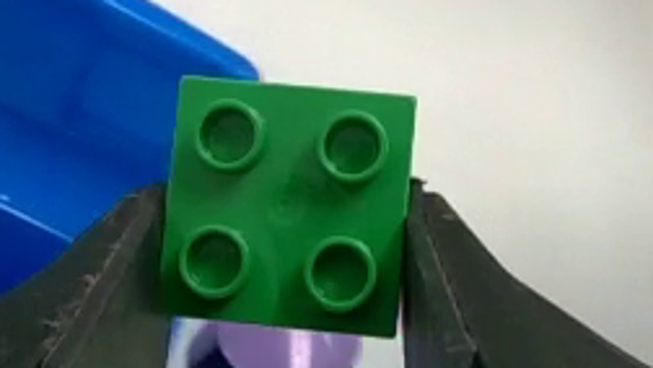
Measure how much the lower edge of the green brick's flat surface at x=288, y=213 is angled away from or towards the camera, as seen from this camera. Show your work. Normal (right, down, forward): x=-0.07, y=-0.02, z=-1.00
Result: 0 degrees
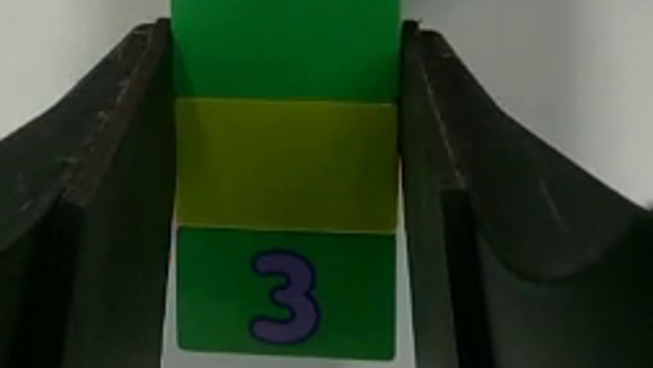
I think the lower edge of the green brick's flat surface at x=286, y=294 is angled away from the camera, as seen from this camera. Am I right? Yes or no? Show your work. Normal (right, down, forward): x=-0.06, y=0.41, z=-0.91
Result: yes
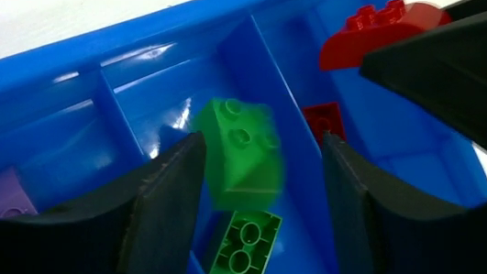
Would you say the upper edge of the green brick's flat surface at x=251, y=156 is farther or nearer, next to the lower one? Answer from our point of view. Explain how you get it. Normal (right, down, forward): x=0.43, y=-0.32, z=-0.84
Result: farther
